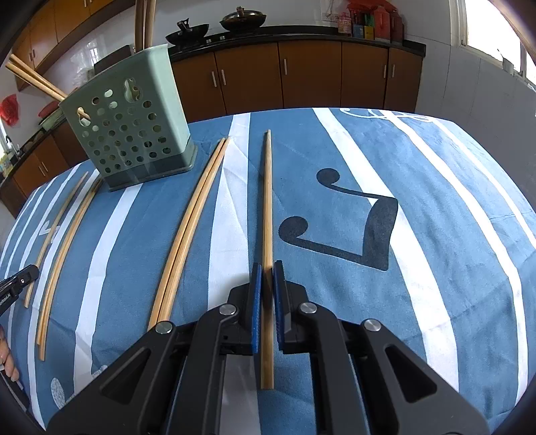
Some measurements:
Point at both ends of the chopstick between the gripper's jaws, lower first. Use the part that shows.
(266, 389) and (268, 129)
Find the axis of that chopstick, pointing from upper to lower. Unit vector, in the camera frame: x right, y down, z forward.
[0.00, 0.77, -0.64]
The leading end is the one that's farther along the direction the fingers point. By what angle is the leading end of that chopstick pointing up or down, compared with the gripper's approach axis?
35° up.
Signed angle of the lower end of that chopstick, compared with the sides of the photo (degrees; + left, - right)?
0
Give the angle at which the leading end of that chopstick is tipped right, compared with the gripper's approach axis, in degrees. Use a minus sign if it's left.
0
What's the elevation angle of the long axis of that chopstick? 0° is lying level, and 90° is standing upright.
0°.
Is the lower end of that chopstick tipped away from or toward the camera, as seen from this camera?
Toward the camera.
